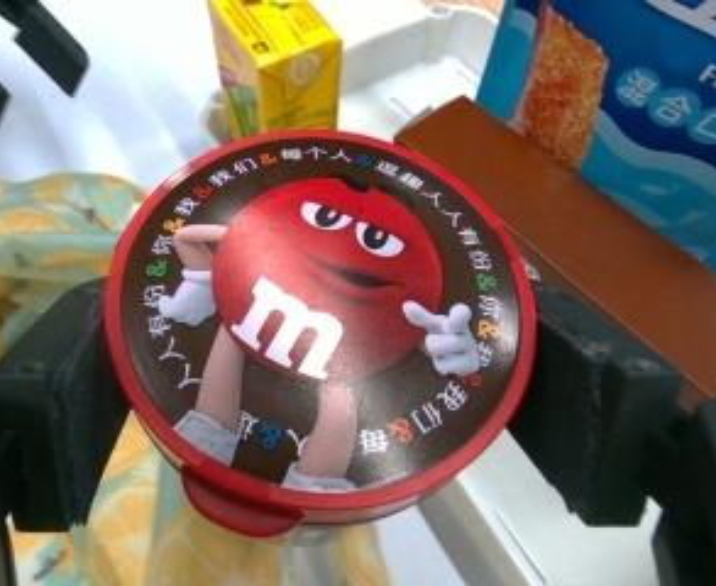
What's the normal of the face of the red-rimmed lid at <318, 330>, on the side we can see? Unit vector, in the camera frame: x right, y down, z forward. [0.15, -0.45, -0.88]
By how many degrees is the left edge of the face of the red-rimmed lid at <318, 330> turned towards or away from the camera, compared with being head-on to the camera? Towards the camera by 5°.
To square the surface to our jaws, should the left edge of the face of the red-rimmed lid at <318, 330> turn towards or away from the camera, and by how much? 0°.
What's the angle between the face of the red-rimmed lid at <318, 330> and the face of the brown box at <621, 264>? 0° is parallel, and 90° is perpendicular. 7°.
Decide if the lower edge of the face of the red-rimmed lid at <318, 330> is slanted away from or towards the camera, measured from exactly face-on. Towards the camera.
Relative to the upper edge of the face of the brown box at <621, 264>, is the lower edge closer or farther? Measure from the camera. Closer.
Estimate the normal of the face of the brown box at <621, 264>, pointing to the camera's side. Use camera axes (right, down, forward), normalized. [0.04, -0.50, -0.87]
